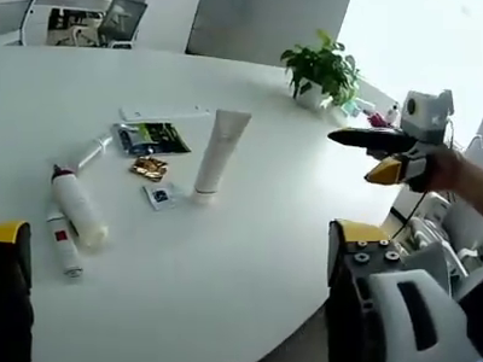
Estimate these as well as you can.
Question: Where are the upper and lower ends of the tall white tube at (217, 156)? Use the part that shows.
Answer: (235, 108) and (197, 203)

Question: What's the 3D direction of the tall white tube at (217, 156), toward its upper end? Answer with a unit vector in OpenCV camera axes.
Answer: [0.36, -0.74, -0.57]

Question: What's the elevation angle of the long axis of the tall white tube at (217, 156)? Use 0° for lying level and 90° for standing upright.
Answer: 88 deg

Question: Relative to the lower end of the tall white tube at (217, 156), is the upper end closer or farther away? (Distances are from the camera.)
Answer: closer

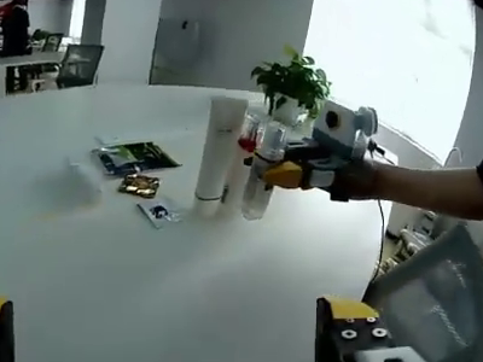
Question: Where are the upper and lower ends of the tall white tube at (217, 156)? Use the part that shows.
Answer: (231, 96) and (202, 216)

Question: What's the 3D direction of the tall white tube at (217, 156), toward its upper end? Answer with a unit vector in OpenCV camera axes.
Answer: [0.27, -0.86, -0.43]

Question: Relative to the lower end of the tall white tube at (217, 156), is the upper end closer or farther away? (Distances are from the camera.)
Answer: closer

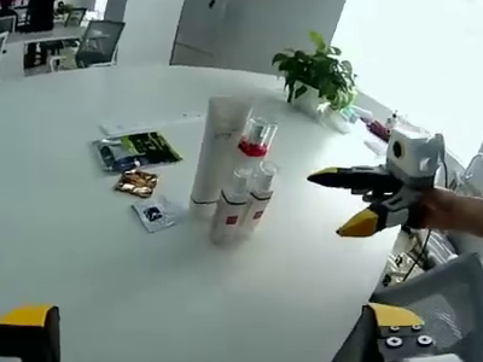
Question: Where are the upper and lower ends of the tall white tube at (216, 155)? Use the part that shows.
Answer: (233, 96) and (198, 215)

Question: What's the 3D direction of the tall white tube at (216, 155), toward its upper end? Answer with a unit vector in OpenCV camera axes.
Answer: [0.30, -0.80, -0.51]

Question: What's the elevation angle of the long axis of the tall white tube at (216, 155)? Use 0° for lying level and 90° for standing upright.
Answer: 88 deg

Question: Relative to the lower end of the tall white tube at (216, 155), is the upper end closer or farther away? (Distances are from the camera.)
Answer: closer

